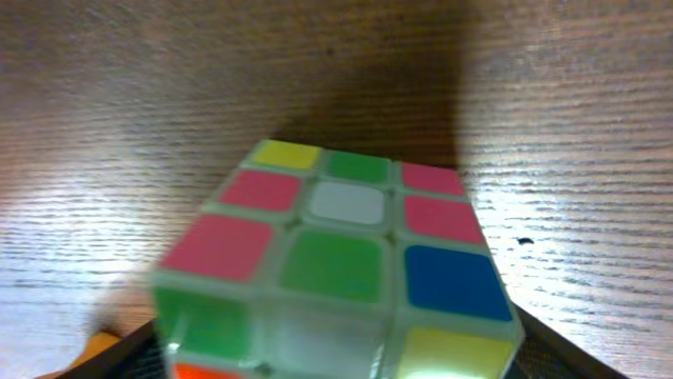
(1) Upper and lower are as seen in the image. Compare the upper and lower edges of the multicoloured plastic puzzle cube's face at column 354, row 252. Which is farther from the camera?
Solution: upper
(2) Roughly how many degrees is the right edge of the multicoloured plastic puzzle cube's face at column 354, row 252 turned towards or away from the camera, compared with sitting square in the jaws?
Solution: away by 8°
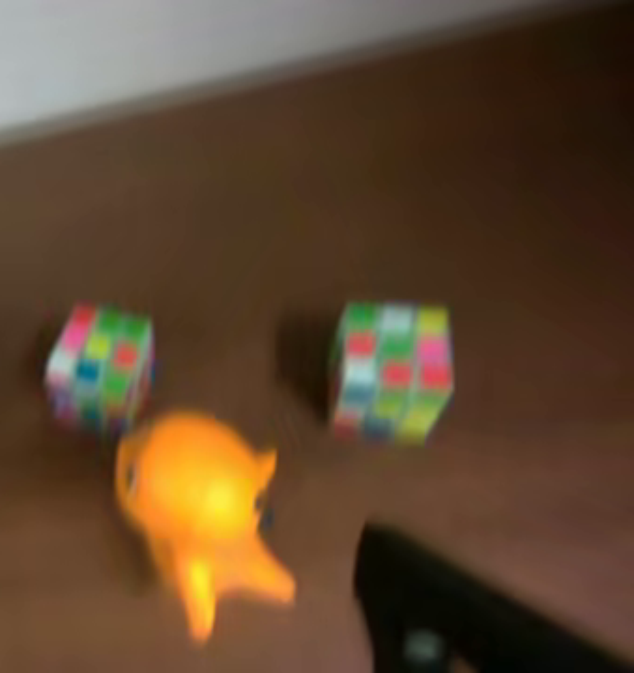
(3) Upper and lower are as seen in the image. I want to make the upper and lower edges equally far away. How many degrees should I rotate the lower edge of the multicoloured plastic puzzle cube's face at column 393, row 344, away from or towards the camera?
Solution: turn it away from the camera by 34°
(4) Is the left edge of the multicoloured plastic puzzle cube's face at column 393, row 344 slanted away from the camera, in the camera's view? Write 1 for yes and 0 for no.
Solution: 0
